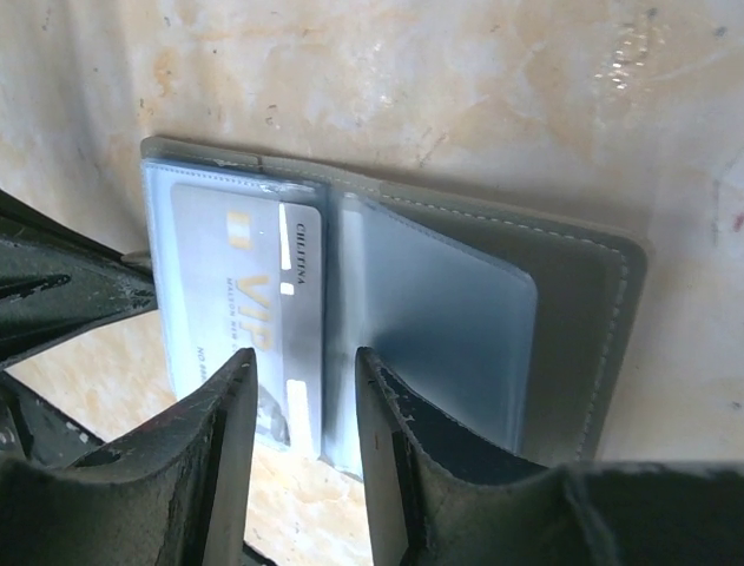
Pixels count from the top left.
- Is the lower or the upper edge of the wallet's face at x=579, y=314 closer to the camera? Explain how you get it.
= Normal (right, down, forward): x=-0.49, y=0.33, z=-0.81
Result: The upper edge
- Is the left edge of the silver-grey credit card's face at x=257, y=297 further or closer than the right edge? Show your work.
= Normal (right, down, forward): x=-0.43, y=0.33, z=-0.84
Result: Further
